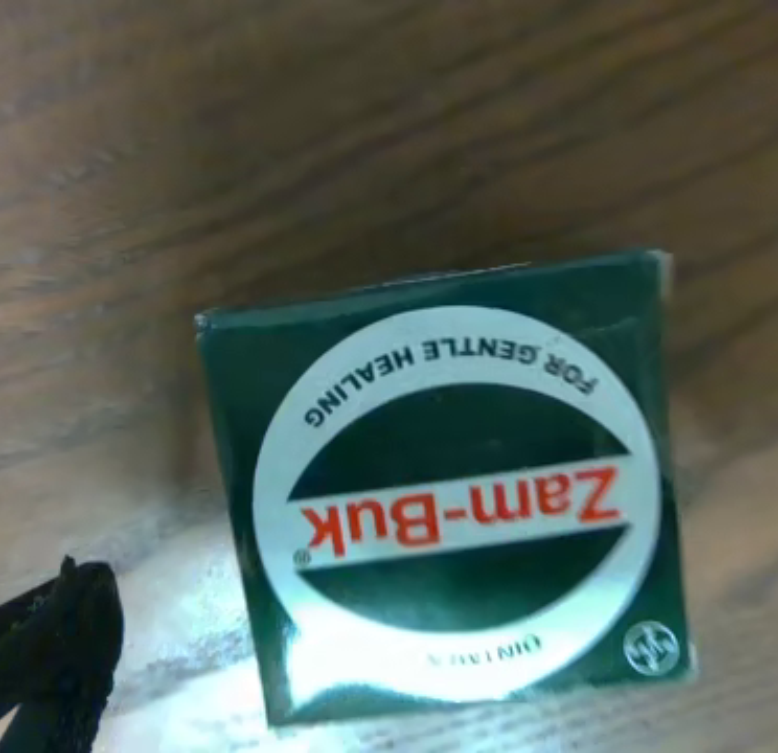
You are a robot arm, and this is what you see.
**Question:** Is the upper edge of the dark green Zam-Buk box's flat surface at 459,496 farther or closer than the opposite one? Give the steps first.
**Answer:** Normal (right, down, forward): [-0.06, 0.16, -0.99]
Result: Closer

